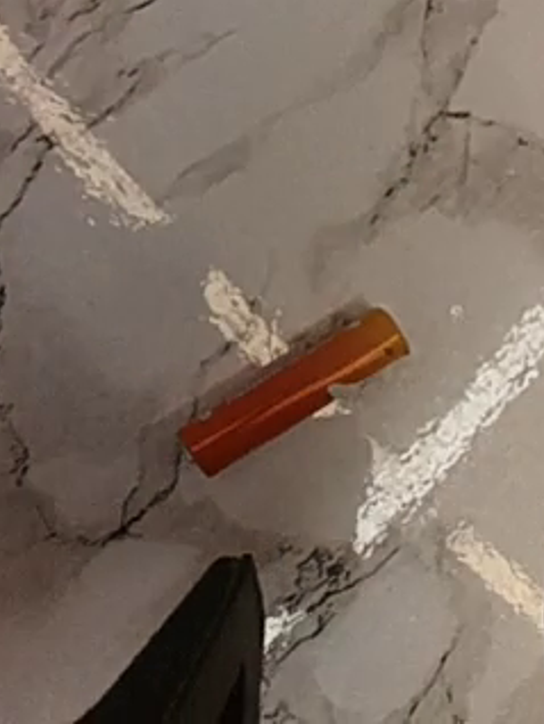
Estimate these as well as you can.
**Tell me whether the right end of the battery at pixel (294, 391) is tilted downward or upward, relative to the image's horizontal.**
Upward.

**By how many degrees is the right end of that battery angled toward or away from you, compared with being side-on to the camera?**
4° away from me.

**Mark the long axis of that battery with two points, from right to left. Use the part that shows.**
(394, 321) and (192, 459)

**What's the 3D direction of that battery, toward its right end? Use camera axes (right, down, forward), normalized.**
(0.83, -0.56, 0.07)

